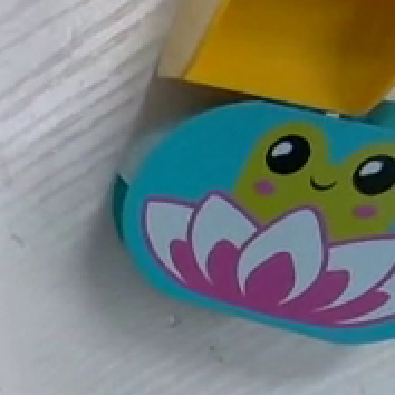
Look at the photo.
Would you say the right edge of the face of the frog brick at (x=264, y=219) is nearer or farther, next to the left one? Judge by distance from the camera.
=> farther
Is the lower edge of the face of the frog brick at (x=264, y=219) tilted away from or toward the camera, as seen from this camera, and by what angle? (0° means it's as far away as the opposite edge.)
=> away by 8 deg
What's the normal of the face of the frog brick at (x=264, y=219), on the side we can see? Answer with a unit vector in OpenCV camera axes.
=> (0.15, 0.10, -0.98)
